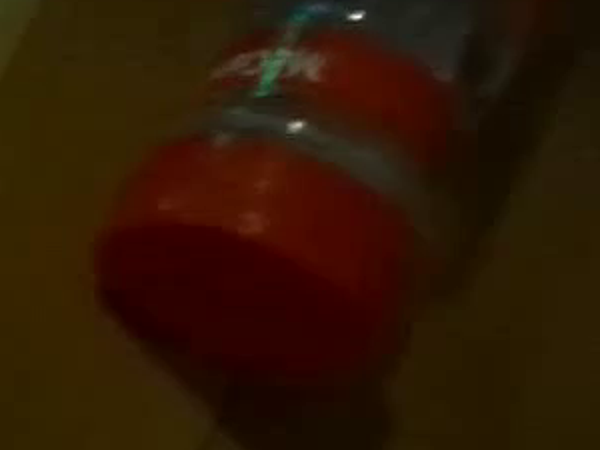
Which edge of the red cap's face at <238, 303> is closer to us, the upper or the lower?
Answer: Upper.
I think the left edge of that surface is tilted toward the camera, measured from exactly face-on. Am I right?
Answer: No.
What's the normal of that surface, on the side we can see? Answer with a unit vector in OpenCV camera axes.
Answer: [-0.32, 0.79, -0.53]
